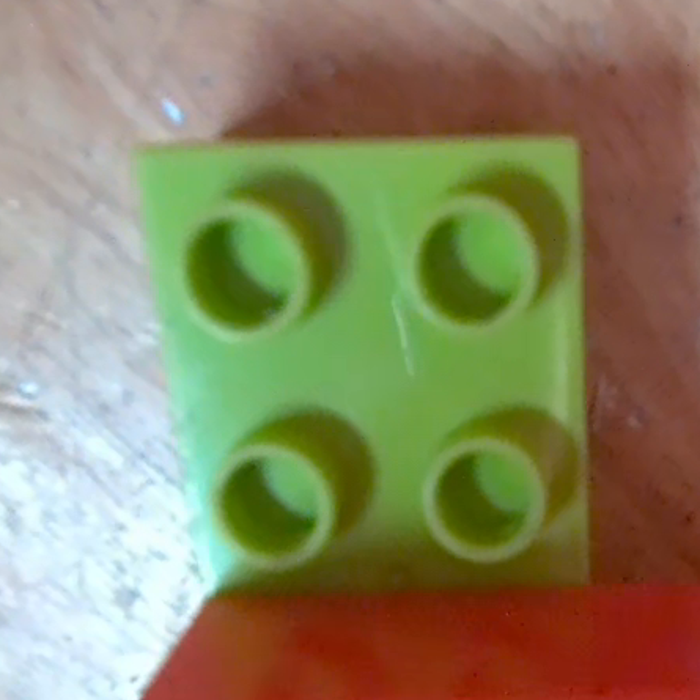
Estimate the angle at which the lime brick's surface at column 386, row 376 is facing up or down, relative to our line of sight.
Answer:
Down by 8°.
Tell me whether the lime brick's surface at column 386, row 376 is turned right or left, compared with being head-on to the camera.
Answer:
Left.
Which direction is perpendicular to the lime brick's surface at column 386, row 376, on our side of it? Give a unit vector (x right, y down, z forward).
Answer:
x=-0.19, y=0.12, z=-0.97
